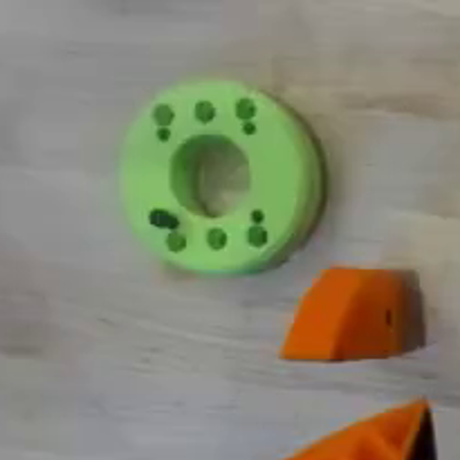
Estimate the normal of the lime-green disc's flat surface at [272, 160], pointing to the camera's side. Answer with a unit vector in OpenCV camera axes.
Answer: x=-0.46, y=-0.10, z=-0.88
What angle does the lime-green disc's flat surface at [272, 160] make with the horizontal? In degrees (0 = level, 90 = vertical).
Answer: 1 degree
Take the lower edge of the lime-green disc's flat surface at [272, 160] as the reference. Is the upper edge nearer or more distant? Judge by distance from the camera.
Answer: More distant
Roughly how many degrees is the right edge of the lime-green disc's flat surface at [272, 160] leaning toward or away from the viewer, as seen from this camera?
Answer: 25 degrees toward
